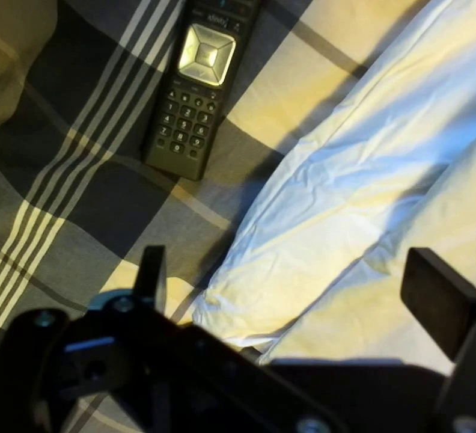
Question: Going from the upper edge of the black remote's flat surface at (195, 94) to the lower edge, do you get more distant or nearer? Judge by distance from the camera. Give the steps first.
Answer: Normal (right, down, forward): x=-0.05, y=0.52, z=-0.85
Result: More distant.

